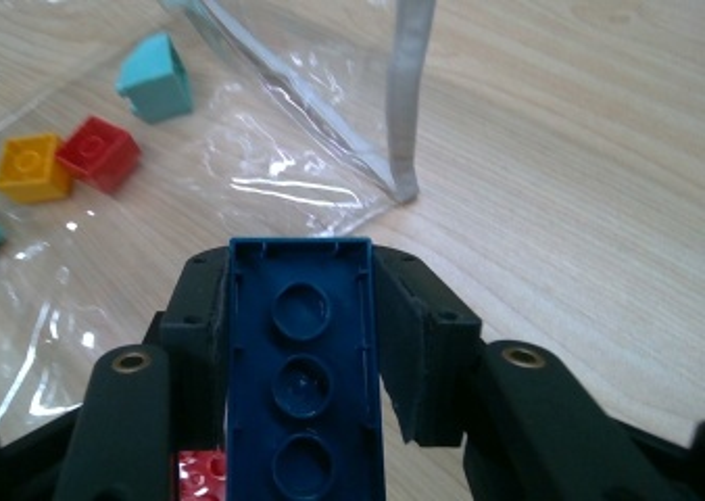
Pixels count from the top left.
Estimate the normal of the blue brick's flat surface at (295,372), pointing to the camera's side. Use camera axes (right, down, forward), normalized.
x=0.17, y=-0.34, z=-0.93
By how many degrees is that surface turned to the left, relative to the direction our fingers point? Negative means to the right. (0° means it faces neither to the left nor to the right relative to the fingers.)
2
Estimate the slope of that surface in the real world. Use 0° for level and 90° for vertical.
10°
